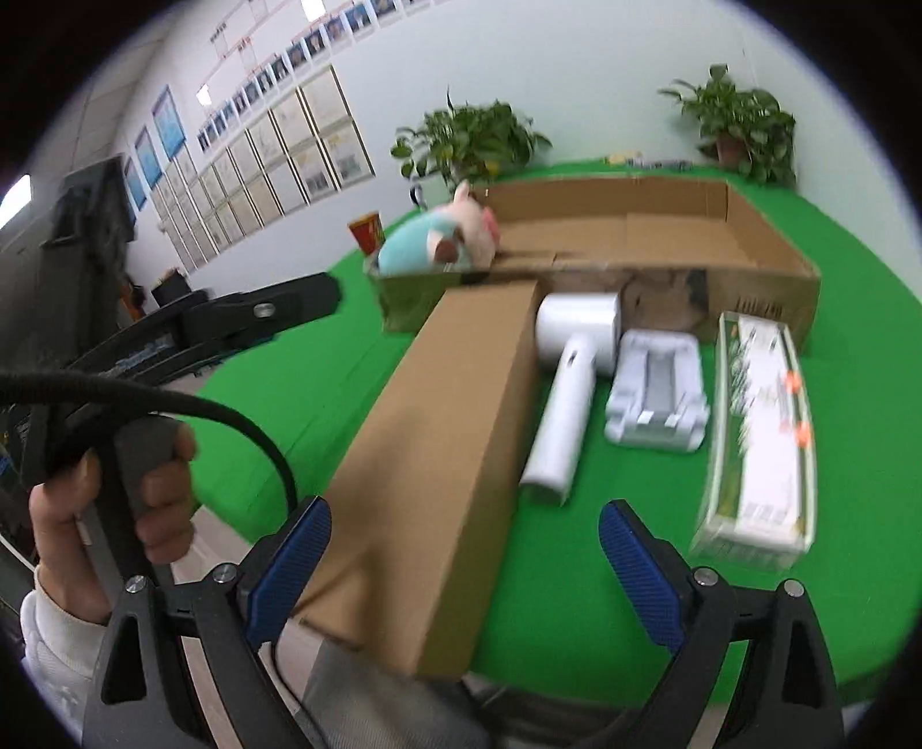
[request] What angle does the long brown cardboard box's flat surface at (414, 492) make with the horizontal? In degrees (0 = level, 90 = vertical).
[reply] 3°.
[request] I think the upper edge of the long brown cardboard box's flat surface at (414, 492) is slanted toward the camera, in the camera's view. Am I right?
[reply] No.
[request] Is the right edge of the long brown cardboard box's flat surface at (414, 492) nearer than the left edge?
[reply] Yes.
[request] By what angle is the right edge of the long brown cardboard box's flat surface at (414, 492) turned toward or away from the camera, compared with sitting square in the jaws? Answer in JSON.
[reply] {"direction": "toward", "degrees": 13}
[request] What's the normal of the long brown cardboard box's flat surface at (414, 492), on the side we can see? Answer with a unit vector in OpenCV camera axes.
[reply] x=-0.22, y=-0.74, z=-0.64
